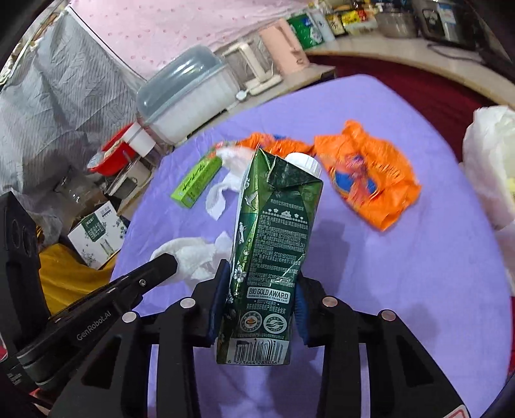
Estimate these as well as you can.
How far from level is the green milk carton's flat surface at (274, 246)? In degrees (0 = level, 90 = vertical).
48°

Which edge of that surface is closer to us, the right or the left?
Left

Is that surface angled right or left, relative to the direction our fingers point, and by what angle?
Right by 12°

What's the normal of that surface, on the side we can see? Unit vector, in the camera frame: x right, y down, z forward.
x=0.19, y=-0.18, z=-0.96

